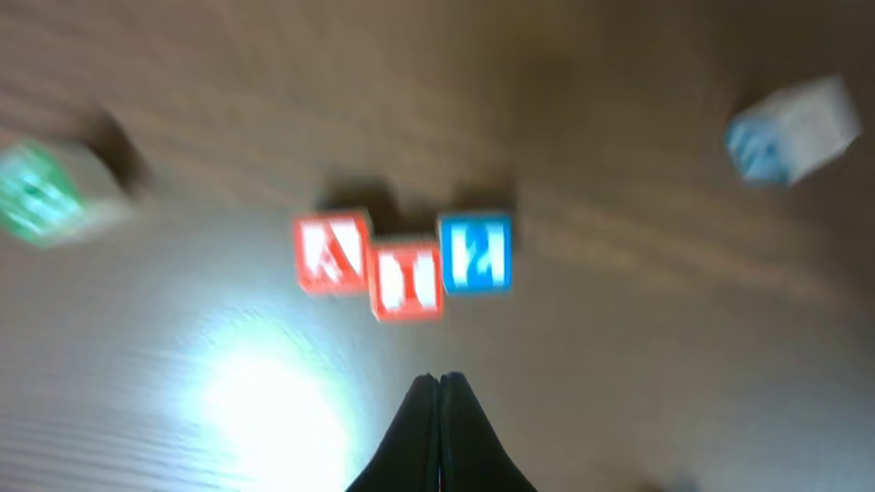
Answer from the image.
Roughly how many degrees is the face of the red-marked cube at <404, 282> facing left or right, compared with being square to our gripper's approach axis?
Right by 6°
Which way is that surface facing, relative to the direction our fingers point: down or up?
Up
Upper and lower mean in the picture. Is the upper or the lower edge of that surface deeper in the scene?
The lower edge
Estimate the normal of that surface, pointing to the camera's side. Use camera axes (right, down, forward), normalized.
x=0.11, y=0.24, z=-0.97
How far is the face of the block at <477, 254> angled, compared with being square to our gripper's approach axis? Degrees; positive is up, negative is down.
12
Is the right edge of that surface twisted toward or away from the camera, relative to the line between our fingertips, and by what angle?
Away from the camera by 5°
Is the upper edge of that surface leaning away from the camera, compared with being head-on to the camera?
No
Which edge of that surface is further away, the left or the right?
The right edge
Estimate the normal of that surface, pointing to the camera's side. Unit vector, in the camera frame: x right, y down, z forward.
x=0.08, y=0.22, z=-0.97
